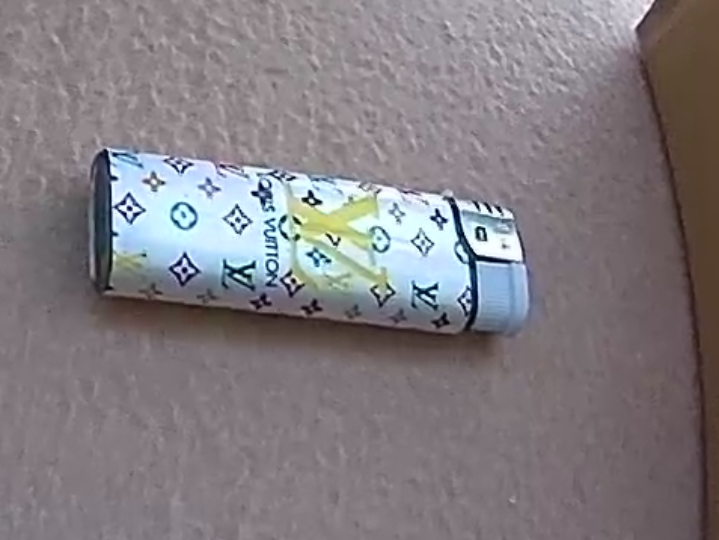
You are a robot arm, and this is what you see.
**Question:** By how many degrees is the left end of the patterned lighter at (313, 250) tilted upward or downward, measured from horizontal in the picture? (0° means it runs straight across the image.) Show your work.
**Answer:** Ends: left (89, 223); right (531, 284)
Result: 8 deg upward.

